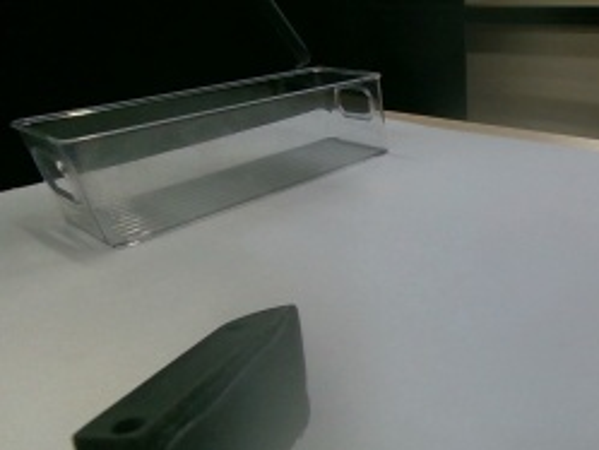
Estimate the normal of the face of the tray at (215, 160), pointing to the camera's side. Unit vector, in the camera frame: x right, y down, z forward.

(0.56, 0.26, -0.78)

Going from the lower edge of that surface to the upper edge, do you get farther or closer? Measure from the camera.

Closer

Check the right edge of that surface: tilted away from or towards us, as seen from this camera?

Away from us

